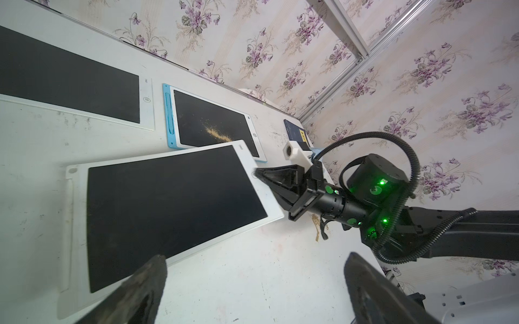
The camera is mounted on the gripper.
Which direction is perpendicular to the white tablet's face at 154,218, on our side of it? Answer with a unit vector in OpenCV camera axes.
(0.27, -0.62, -0.74)
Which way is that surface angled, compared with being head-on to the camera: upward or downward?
Upward
